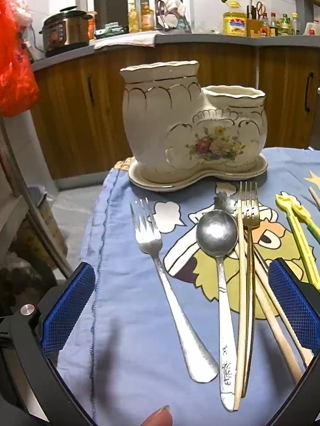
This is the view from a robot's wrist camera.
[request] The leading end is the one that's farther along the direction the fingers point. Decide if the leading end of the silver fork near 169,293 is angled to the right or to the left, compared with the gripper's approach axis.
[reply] Left.
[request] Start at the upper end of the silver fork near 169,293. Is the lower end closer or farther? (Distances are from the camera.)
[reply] Closer.
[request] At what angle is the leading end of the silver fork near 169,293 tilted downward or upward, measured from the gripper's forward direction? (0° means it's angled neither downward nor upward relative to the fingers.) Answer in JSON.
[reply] {"direction": "up", "degrees": 22}
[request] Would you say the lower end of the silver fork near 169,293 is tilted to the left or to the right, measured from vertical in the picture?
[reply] Right.
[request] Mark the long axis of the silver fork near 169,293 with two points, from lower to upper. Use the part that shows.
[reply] 208,381 and 136,200
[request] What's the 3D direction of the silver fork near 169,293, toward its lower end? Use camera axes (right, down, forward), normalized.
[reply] [0.27, 0.60, -0.75]
